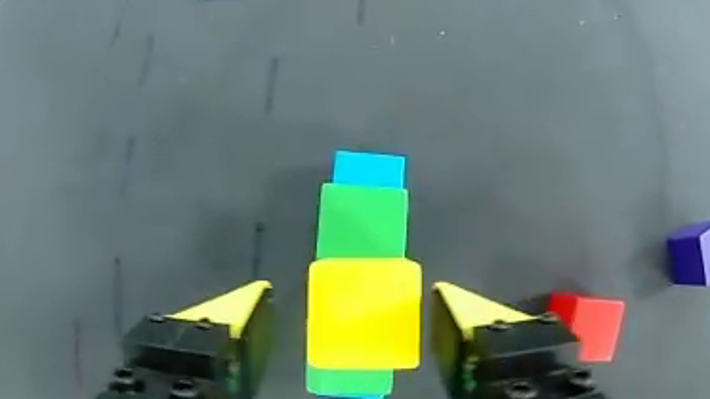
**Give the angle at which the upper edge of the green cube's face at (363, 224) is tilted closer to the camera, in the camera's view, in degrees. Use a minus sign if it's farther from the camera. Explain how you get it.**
Normal (right, down, forward): [-0.03, -0.11, -0.99]
Result: -3

